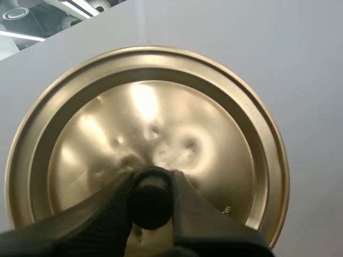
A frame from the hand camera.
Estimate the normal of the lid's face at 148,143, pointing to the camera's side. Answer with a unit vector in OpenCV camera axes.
(0.01, -0.03, -1.00)
